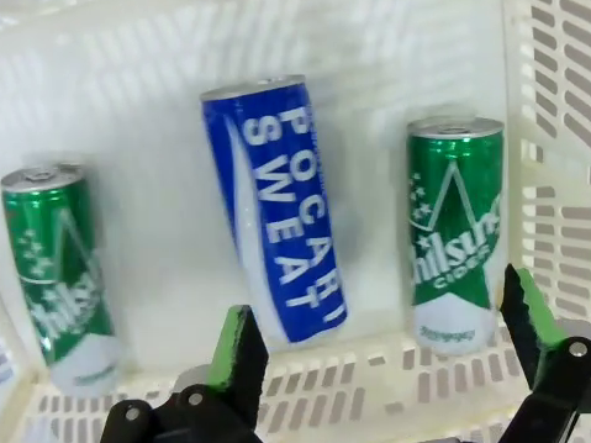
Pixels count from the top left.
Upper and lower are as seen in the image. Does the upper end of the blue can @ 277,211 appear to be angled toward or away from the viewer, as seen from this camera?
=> Toward
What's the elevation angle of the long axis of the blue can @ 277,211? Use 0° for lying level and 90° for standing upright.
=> 1°
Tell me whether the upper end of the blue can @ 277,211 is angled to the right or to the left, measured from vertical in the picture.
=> Left
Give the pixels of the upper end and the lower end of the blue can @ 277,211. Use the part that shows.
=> 254,81 and 306,339
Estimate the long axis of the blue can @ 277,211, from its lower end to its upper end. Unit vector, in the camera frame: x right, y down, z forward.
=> [-0.17, -0.91, -0.38]
